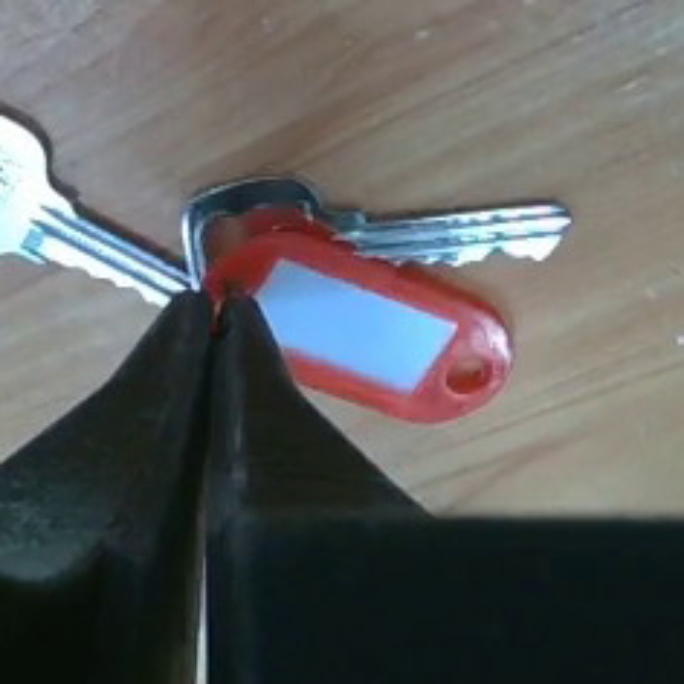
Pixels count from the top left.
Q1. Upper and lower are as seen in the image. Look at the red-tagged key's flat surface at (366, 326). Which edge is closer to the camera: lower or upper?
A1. the upper edge

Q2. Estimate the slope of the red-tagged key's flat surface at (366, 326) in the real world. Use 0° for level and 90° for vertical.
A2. 7°

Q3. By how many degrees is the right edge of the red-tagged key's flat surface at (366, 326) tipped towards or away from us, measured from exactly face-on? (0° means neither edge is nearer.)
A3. away from us by 9°

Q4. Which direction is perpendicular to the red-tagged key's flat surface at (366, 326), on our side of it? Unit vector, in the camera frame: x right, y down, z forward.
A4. x=0.11, y=0.56, z=-0.82

